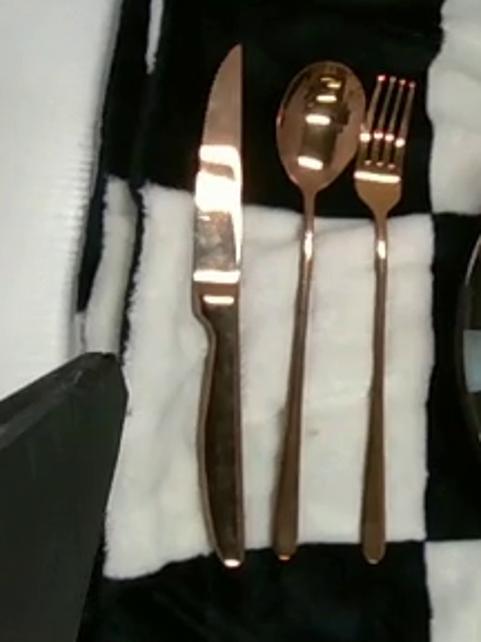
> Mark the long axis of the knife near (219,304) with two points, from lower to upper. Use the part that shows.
(220,567) and (219,45)
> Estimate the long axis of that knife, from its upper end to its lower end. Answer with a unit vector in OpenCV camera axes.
(0.01, 1.00, -0.10)
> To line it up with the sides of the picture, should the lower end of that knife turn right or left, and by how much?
0°
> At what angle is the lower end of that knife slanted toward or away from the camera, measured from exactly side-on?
7° toward
